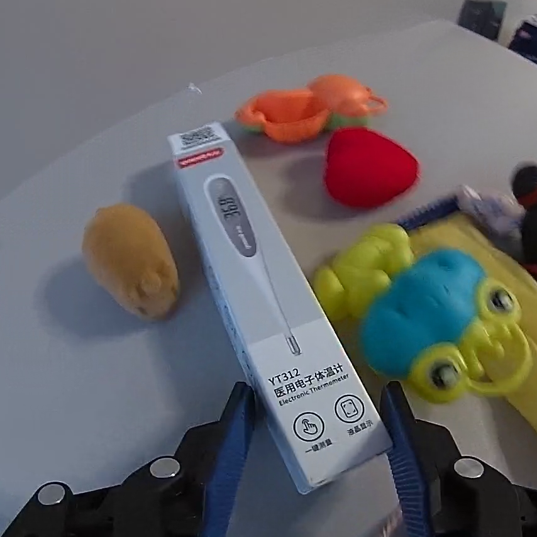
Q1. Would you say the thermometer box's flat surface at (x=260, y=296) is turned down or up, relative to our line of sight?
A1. Up

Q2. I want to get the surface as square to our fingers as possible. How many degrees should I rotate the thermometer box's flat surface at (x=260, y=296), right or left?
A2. Turn it left by 3 deg

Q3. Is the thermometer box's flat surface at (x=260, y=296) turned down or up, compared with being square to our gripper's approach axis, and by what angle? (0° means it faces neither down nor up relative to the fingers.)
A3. Up by 44 deg

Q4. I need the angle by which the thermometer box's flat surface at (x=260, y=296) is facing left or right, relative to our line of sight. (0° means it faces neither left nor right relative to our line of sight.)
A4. Left by 5 deg

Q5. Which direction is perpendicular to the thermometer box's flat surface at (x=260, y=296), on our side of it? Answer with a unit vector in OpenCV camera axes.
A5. (-0.06, -0.57, -0.82)

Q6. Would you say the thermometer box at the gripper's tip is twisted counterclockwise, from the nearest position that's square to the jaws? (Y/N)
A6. Y

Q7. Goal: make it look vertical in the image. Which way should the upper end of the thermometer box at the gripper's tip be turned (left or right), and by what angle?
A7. Turn it right by 24 deg

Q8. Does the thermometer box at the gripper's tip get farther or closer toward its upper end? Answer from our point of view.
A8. Farther

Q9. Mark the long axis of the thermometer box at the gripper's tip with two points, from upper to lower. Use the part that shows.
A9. (x=193, y=126) and (x=348, y=475)

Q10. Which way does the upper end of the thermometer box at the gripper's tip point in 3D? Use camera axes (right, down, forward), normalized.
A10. (-0.35, -0.76, 0.55)

